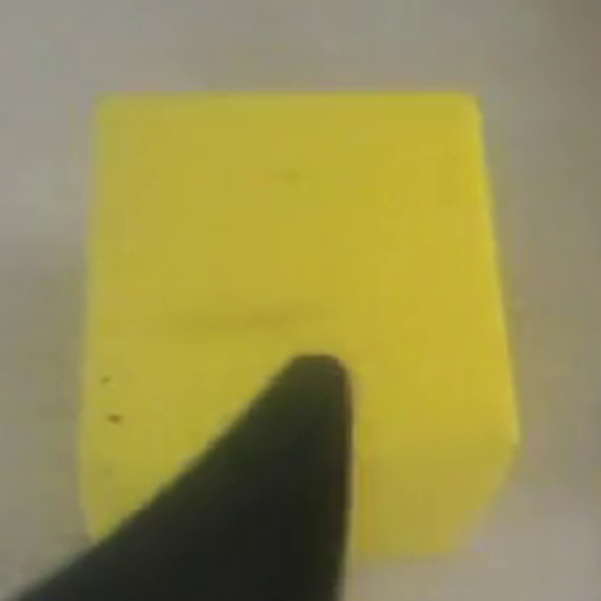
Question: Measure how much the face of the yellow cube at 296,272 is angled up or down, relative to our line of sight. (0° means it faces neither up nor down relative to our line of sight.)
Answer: 26 deg up

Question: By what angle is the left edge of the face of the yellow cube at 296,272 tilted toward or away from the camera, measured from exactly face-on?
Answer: 4 deg toward

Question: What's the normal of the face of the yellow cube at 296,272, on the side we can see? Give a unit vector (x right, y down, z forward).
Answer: (0.06, -0.41, -0.91)

